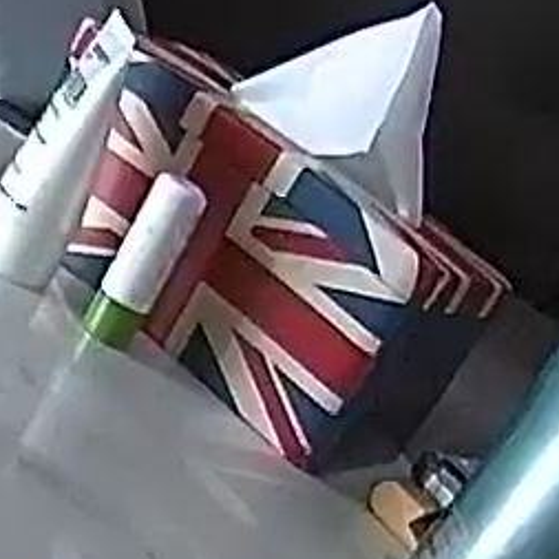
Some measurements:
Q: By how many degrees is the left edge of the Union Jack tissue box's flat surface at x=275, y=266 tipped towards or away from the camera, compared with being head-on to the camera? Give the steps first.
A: Normal (right, down, forward): (-0.42, 0.00, -0.91)
Result: 25° away
